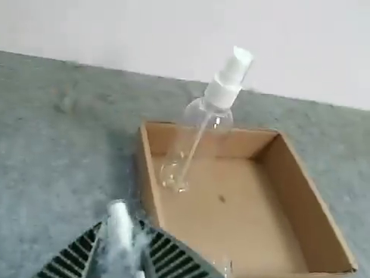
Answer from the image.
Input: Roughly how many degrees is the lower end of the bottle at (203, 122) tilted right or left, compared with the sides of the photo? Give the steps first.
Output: Ends: lower (163, 186); upper (248, 51)
Result: left by 32°
